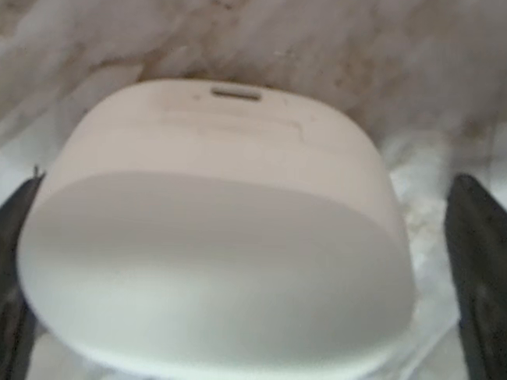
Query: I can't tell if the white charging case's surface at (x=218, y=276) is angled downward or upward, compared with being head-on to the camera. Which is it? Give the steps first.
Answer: Normal (right, down, forward): x=-0.04, y=0.64, z=-0.76
Result: Downward.
